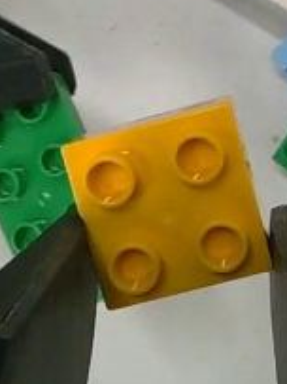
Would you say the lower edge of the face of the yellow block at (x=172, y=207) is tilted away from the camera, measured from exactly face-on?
yep
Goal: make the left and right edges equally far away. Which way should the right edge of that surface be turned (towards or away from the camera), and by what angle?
turn it away from the camera by 4°
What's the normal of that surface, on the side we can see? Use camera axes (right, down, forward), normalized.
(-0.10, 0.22, -0.97)
